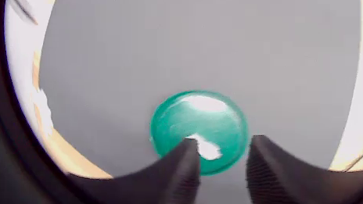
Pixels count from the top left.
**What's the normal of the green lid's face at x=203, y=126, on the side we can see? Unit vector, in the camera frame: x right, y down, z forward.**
(-0.12, 0.03, -0.99)

